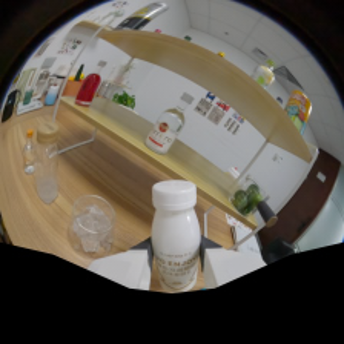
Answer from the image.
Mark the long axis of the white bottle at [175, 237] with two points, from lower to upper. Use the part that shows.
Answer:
[177, 291] and [173, 180]
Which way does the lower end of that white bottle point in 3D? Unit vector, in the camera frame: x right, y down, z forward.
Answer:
(0.05, 0.99, 0.09)
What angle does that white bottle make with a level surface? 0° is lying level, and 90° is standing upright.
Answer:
49°
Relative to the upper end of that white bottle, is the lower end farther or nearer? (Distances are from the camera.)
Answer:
Farther
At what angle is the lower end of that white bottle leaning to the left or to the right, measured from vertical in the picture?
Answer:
Right by 2°
